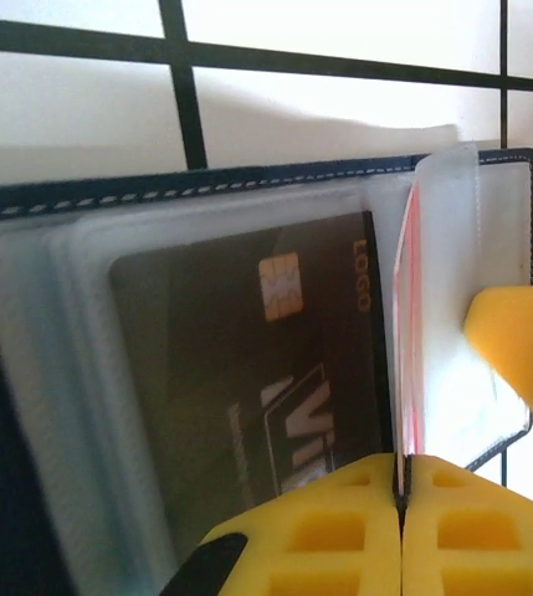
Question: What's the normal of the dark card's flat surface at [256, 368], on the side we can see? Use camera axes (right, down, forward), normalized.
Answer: x=0.51, y=0.14, z=-0.85

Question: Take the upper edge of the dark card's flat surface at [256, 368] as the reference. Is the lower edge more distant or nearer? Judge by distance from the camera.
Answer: More distant.

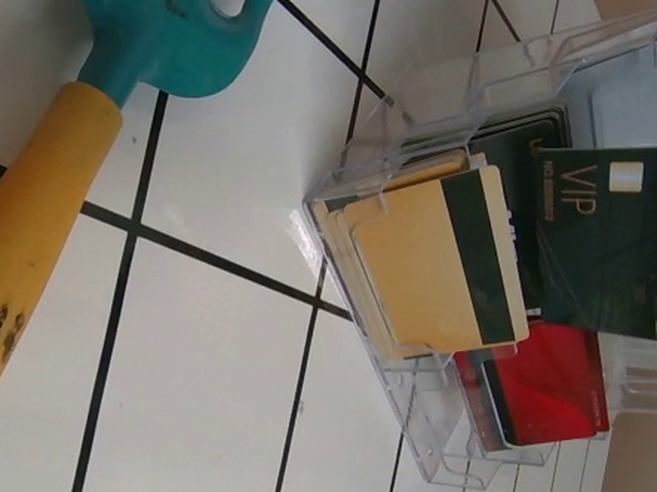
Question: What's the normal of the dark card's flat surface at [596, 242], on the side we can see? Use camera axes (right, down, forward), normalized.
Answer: x=-0.42, y=0.58, z=-0.70

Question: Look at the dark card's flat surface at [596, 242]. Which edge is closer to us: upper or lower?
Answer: The upper edge.

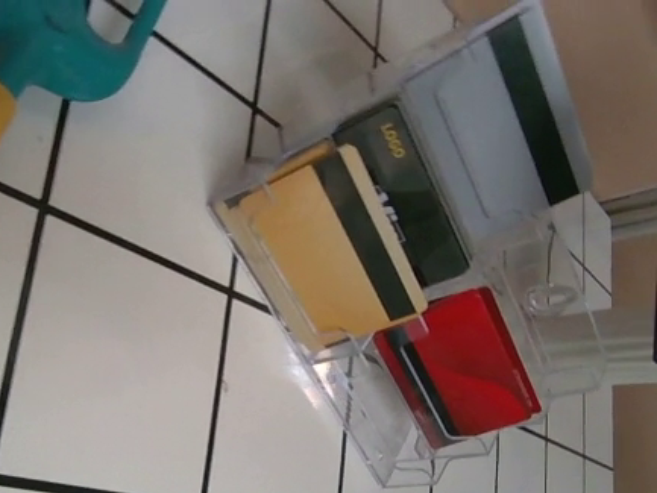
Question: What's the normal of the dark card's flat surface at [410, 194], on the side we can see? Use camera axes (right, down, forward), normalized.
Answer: x=-0.09, y=0.42, z=-0.90

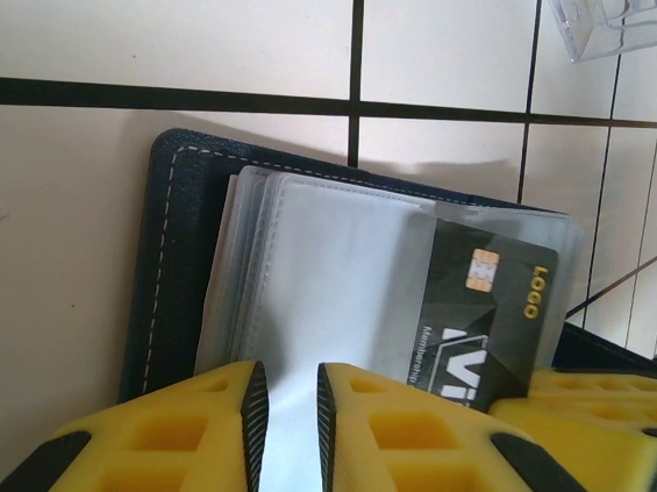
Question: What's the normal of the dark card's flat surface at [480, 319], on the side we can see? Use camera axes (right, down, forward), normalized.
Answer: x=0.42, y=0.16, z=-0.90

